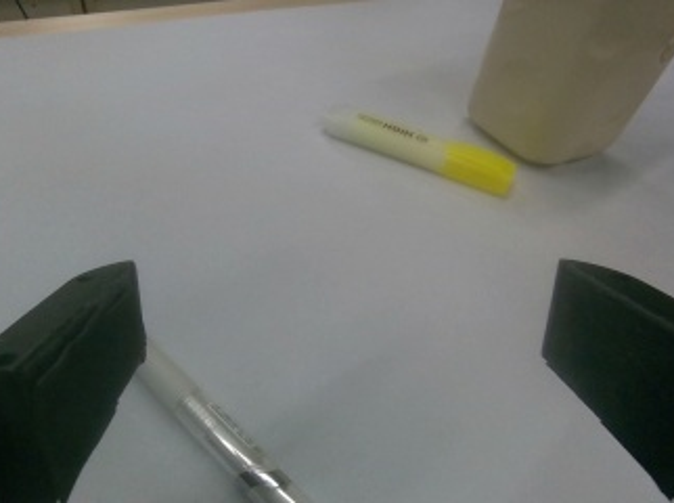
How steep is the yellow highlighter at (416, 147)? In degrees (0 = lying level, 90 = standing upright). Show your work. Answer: Ends: right (513, 181); left (325, 116)
Axis, left to right (right, down, forward): [0.91, 0.38, -0.17]
Up: [0.16, -0.70, -0.70]
Result: 0 degrees
